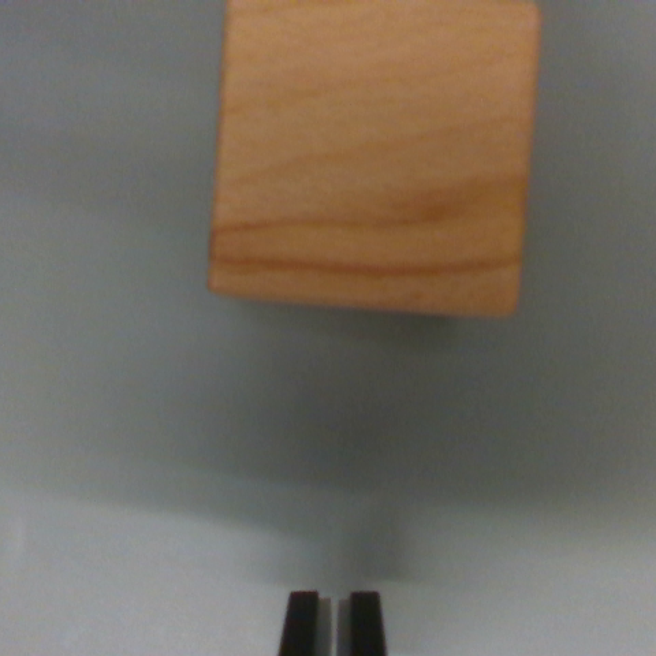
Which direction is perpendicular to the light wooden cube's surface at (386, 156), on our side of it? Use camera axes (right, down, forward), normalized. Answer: x=0.02, y=0.02, z=-1.00
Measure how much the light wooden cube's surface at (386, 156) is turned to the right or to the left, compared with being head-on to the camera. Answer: 5 degrees to the right
